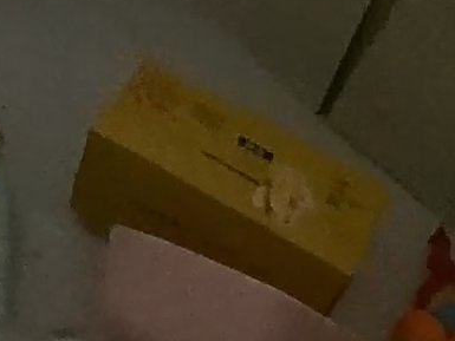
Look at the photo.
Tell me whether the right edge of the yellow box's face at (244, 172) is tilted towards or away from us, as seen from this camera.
away

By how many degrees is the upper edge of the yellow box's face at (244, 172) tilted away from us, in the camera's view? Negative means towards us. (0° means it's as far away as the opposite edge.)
35

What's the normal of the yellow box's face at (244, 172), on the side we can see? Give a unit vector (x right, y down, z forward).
(0.25, -0.55, -0.80)

